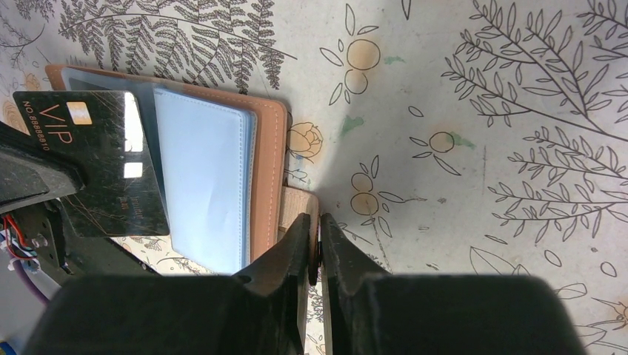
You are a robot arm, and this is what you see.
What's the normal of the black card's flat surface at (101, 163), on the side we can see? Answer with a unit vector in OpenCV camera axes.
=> [0.12, 0.46, -0.88]
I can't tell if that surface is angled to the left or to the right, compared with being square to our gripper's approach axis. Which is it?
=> right
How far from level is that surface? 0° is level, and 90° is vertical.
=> 34°
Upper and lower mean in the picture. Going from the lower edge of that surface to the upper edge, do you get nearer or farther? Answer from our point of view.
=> nearer
